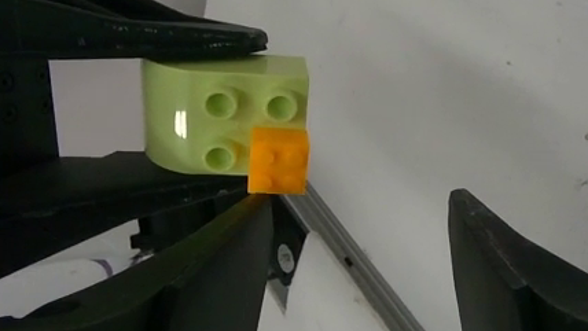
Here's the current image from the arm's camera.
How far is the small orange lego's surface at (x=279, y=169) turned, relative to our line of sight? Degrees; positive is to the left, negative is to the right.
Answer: 5
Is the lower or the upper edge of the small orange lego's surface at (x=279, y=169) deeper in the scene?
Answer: the lower edge
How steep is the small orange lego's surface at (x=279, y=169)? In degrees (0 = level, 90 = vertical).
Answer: 56 degrees
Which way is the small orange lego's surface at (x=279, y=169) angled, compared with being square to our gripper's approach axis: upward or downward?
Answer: upward
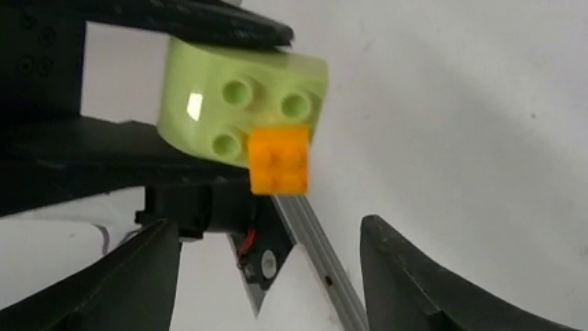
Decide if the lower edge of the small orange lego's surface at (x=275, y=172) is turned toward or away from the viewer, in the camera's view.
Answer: away from the viewer
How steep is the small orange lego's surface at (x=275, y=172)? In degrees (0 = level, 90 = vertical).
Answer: 54 degrees
